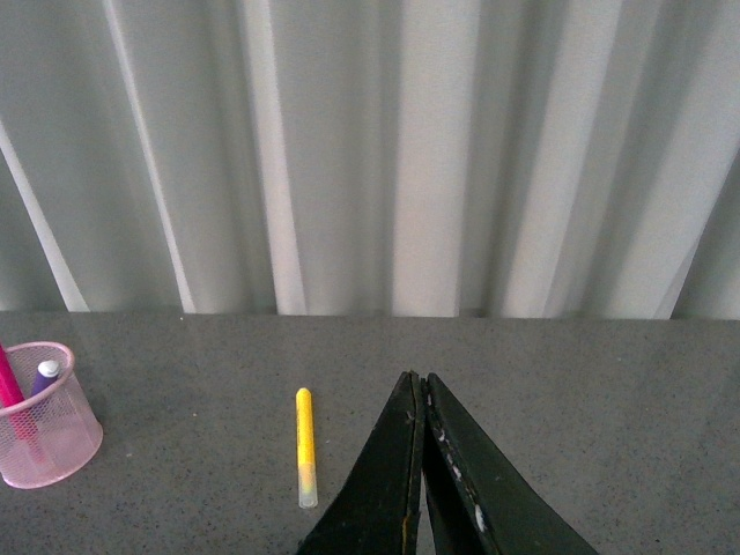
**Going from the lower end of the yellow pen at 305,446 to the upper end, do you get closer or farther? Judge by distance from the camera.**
Farther.

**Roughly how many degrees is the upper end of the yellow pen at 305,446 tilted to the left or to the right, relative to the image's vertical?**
To the left by 3°.

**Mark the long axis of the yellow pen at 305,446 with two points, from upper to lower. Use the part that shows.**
302,388 and 308,507

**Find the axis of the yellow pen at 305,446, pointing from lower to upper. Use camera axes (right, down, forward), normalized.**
[-0.16, -0.53, 0.84]

